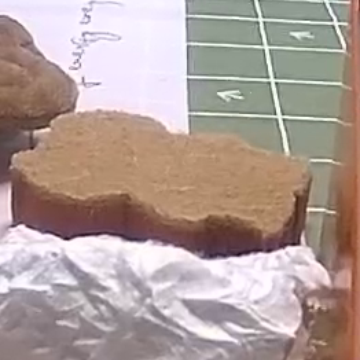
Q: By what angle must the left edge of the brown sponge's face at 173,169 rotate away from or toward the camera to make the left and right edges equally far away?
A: Turn it 4° away from the camera
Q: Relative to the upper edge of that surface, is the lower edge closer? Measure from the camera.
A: Yes
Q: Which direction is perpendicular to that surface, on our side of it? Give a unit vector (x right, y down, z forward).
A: [0.04, -0.86, -0.52]
